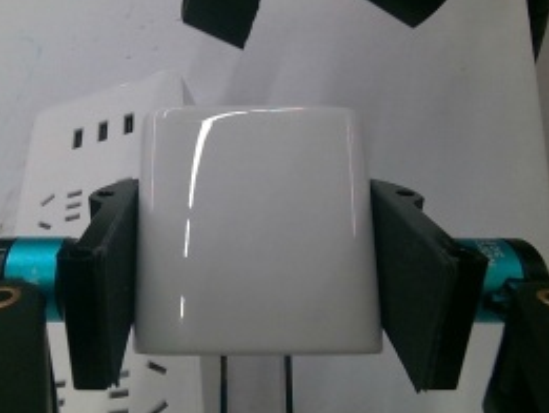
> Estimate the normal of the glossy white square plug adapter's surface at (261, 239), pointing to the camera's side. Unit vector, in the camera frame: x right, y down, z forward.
[0.10, -0.28, -0.95]
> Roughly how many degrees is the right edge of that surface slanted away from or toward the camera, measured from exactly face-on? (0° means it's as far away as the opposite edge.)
4° away from the camera
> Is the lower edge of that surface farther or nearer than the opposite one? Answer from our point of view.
nearer
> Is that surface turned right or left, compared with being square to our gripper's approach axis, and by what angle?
2° left
